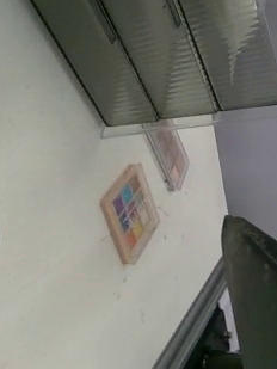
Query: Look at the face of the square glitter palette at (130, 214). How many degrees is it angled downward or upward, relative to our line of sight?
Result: 5° upward
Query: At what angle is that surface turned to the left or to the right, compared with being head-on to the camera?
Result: 59° to the right
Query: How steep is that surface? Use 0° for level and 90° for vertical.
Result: 2°
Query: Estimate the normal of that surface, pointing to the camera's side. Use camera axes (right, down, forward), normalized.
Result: (0.86, -0.08, -0.50)
